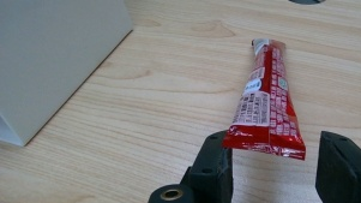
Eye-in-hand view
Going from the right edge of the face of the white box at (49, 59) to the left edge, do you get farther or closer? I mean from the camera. Closer
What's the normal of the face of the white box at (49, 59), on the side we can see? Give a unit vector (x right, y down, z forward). x=0.89, y=0.18, z=-0.42
